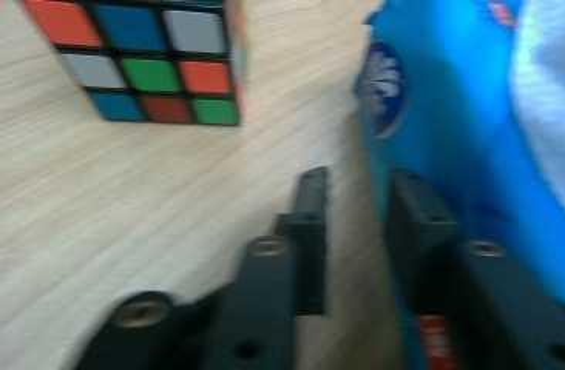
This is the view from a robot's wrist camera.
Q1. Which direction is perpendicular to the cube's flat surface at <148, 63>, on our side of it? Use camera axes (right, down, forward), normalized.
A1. [-0.01, 0.88, -0.48]

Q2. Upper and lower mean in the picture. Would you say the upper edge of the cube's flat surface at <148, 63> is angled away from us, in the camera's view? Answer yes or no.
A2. No.

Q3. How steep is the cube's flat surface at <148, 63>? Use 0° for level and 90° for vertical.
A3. 89 degrees.

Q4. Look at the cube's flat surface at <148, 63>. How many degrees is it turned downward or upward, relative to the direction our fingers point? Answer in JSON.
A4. {"direction": "down", "degrees": 44}

